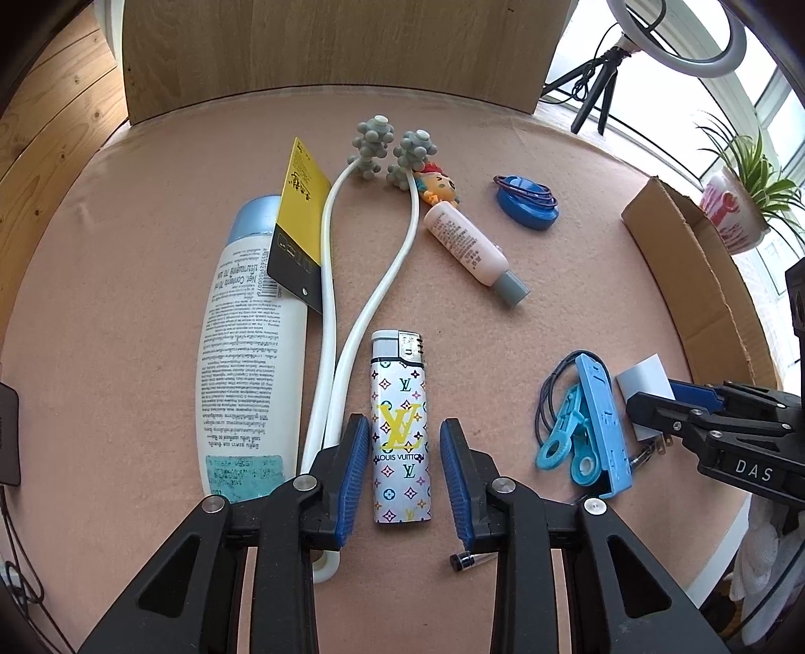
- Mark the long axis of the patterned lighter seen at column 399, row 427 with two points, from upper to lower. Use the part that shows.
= column 398, row 330 and column 401, row 523
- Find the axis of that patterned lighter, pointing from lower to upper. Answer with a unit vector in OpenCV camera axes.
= x=-0.01, y=-0.91, z=0.41
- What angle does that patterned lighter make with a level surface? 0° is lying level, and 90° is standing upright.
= 2 degrees
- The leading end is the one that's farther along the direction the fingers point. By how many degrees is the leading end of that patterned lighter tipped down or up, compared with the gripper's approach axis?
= up by 53 degrees
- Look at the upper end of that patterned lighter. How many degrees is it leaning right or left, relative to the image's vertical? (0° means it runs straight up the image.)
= left by 1 degree
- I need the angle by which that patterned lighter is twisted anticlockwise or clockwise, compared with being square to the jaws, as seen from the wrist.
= anticlockwise by 1 degree
